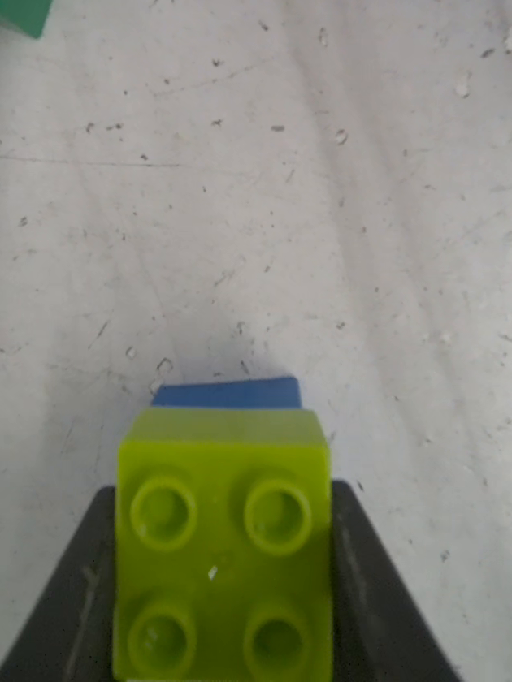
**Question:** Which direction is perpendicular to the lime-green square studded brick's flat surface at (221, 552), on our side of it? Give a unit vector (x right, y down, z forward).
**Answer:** x=0.06, y=0.12, z=-0.99

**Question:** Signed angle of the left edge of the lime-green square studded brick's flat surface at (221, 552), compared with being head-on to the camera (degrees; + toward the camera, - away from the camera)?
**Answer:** 0

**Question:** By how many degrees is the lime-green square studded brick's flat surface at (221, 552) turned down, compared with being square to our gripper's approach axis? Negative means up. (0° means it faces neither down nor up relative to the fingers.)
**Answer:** -34

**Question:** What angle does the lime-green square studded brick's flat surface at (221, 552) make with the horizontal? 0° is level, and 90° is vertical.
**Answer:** 9 degrees

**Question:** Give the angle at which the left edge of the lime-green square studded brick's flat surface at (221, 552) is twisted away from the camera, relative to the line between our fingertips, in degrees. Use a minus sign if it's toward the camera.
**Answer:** 0

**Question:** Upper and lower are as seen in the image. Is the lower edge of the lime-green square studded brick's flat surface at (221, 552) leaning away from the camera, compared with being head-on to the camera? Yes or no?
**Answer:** yes

